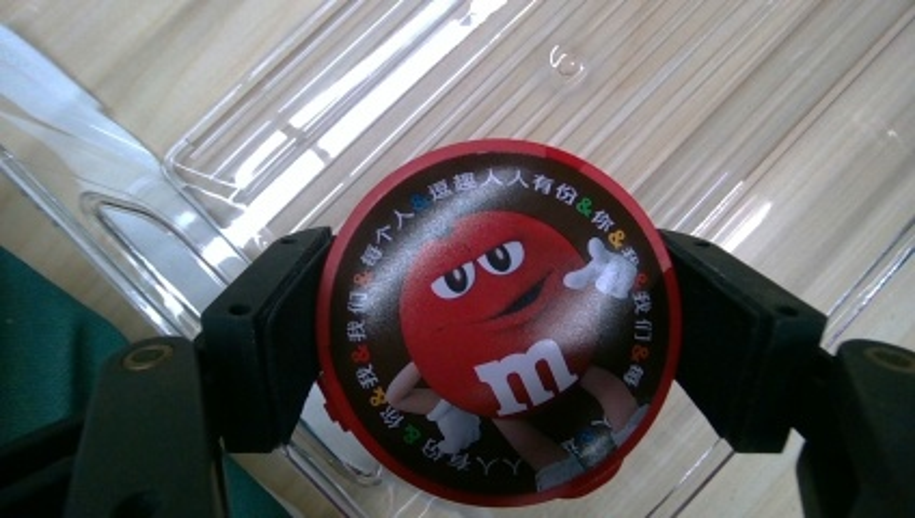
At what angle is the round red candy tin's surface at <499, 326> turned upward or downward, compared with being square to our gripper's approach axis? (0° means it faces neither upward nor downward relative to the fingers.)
up by 19°
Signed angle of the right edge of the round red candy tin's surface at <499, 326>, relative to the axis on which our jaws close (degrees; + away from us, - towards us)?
0
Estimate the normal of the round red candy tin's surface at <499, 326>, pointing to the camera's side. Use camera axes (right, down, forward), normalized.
[0.00, -0.03, -1.00]
